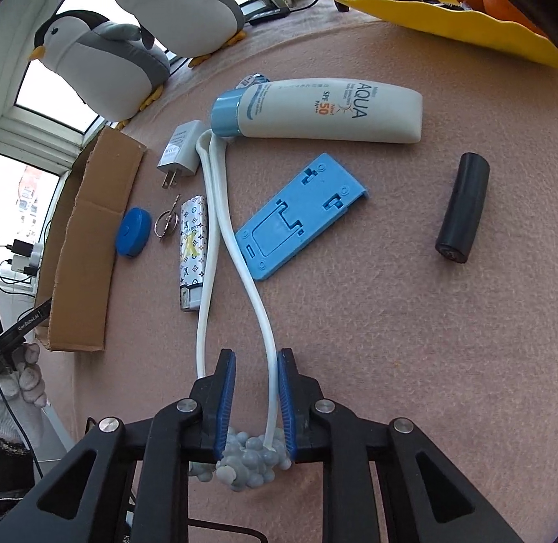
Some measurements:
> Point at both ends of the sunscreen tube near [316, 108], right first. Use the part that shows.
[422, 120] and [209, 116]
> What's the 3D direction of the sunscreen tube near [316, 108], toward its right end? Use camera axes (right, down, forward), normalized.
x=0.85, y=0.28, z=-0.44
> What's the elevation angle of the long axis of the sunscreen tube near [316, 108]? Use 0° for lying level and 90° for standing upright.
5°
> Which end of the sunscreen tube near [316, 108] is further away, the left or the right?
Left
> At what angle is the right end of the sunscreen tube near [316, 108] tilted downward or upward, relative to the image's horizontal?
Down by 1°
